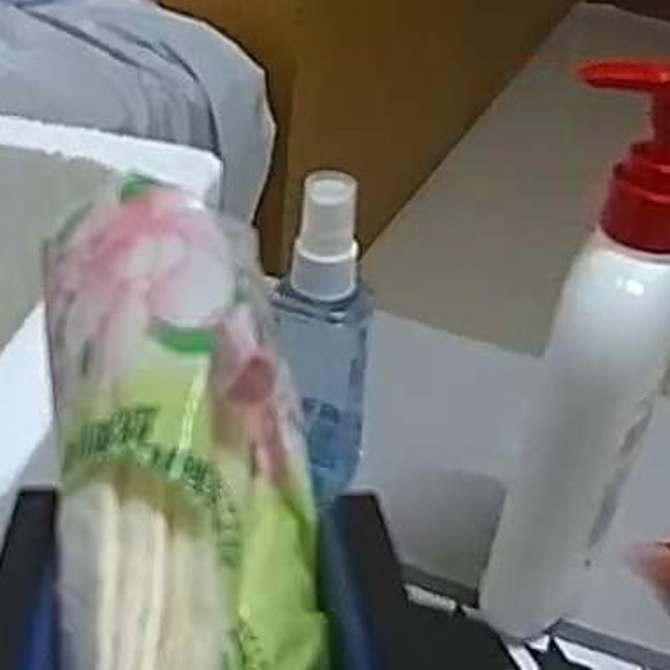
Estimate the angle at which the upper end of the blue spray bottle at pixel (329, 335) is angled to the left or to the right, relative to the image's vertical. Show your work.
Ends: upper (322, 169); lower (334, 501)
Result: left by 2 deg
